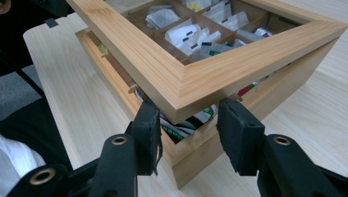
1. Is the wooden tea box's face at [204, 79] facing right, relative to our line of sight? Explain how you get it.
Normal (right, down, forward): x=0.08, y=-0.71, z=-0.70
Result: yes
